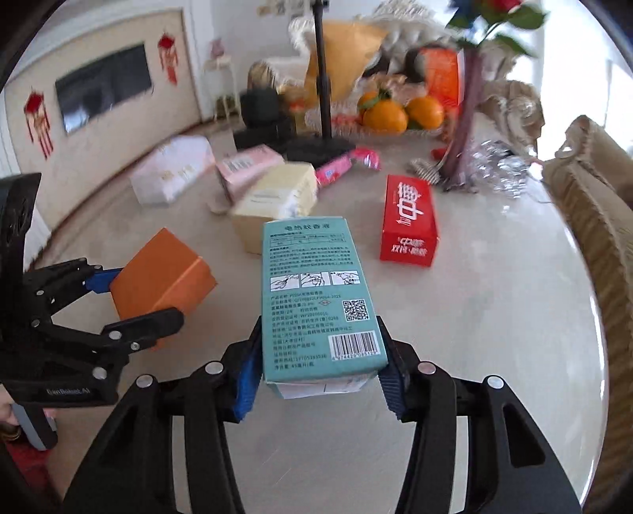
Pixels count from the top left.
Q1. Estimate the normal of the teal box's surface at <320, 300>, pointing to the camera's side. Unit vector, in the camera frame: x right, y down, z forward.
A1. x=0.00, y=-0.67, z=-0.74

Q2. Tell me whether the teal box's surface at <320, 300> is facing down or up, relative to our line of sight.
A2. up

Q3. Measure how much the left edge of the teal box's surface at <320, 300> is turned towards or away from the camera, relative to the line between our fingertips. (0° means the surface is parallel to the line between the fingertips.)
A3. 0°

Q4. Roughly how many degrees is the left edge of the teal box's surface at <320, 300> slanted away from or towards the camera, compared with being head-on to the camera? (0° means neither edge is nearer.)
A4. towards the camera by 1°

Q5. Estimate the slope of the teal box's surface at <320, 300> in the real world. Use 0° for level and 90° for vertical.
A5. 5°

